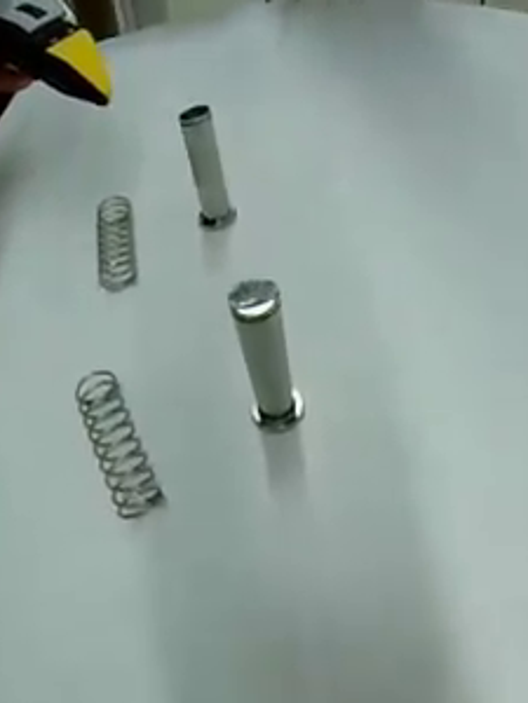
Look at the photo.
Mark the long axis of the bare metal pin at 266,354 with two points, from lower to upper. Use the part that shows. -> 283,429 and 249,280
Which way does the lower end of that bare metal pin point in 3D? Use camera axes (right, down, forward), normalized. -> [0.13, 0.56, 0.82]
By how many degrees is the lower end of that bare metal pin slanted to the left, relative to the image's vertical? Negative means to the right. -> -13
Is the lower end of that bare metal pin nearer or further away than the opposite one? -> Further away
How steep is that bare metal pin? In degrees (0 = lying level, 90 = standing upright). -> 89 degrees
